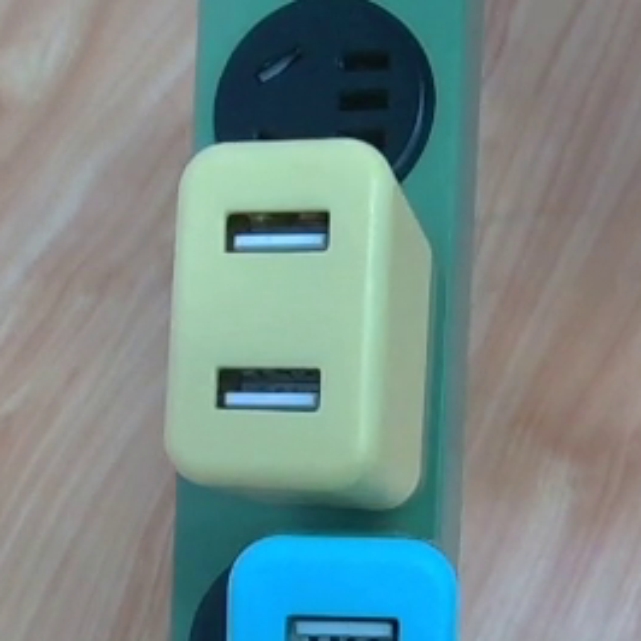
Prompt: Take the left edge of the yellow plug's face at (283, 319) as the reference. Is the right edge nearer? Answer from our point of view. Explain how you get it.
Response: Normal (right, down, forward): x=-0.14, y=-0.24, z=-0.96
Result: yes

